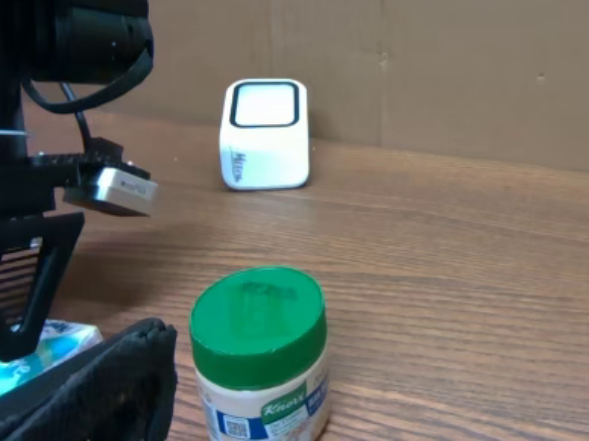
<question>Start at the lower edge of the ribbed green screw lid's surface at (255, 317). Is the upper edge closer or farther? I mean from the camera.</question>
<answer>farther</answer>
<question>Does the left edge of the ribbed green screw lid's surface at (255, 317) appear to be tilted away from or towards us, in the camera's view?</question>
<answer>away</answer>
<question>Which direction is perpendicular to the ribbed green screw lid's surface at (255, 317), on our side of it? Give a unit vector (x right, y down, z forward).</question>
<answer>(-0.07, -0.85, -0.52)</answer>
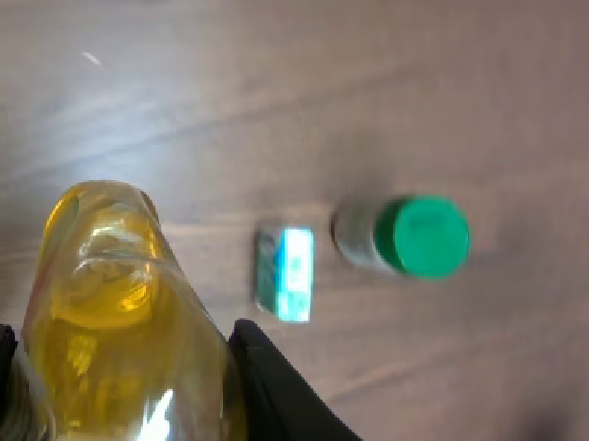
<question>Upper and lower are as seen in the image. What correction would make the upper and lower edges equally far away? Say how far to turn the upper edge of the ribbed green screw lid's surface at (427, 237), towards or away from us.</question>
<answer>turn it away from us by 5 deg</answer>
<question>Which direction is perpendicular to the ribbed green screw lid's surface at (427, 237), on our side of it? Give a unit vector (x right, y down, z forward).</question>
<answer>(0.48, 0.05, -0.88)</answer>
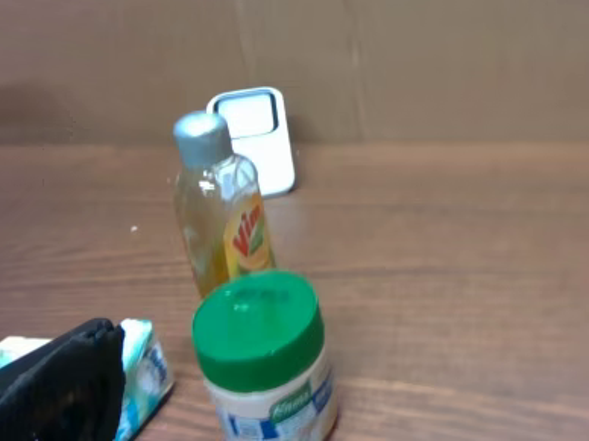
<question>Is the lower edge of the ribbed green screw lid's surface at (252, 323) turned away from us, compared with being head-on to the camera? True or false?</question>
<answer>false</answer>
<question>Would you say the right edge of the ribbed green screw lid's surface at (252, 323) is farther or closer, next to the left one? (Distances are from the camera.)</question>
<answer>closer</answer>
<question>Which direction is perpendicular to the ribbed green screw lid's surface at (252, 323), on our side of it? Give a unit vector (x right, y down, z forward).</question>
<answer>(-0.17, -0.84, -0.52)</answer>
